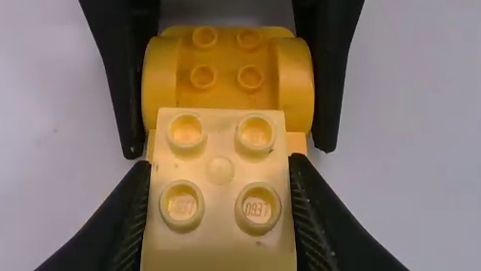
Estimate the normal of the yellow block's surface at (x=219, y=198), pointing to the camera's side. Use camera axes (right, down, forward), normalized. (0.05, -0.28, -0.96)
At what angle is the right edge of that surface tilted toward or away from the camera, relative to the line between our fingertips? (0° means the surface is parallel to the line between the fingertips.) Toward the camera by 1 degree
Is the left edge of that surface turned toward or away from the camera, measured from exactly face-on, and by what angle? 0 degrees
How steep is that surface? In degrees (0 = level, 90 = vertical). 2 degrees
